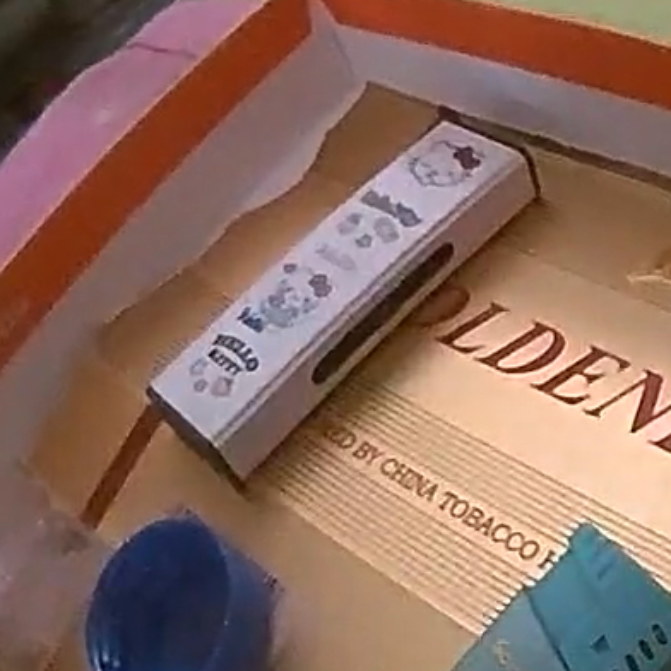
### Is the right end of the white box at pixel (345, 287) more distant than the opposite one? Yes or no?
yes

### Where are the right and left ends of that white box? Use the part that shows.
(508, 135) and (193, 448)

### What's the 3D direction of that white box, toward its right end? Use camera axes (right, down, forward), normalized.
[0.69, -0.68, 0.25]

